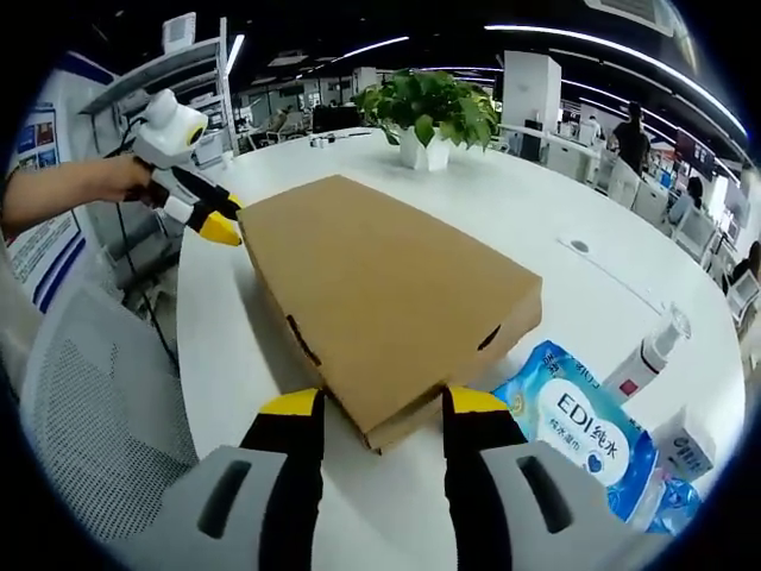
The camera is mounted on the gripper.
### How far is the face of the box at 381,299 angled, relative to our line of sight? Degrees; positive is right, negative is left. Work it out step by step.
Normal (right, down, forward): [-0.05, -0.73, -0.69]
Result: -4

